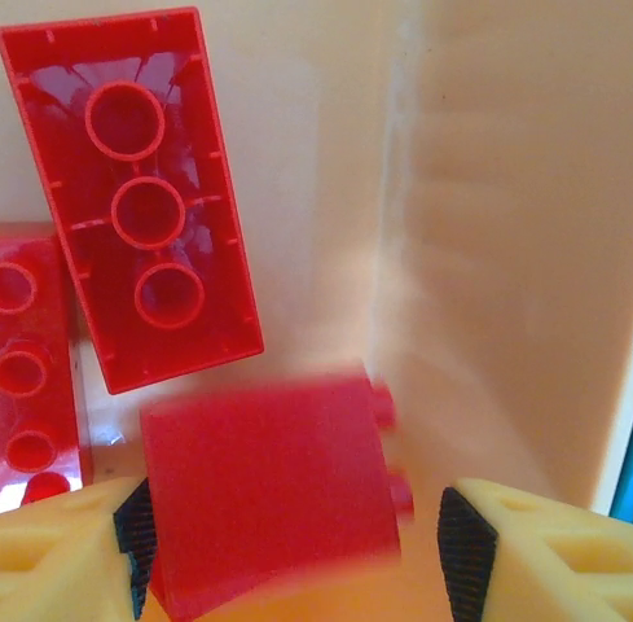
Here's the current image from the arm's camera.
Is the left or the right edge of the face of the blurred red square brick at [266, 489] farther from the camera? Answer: Right.
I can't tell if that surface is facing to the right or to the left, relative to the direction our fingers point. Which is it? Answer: Right.
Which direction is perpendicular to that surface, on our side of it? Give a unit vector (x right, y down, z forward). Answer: [0.25, -0.10, -0.96]
